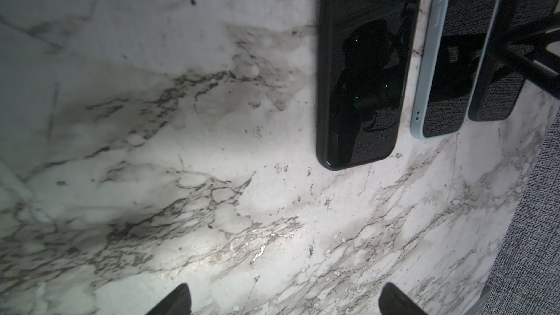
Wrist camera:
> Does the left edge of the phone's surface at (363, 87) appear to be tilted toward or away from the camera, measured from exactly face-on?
Toward the camera
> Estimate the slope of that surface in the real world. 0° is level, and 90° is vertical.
1 degree
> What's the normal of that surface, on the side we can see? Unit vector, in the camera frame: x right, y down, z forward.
(0.43, 0.22, -0.88)
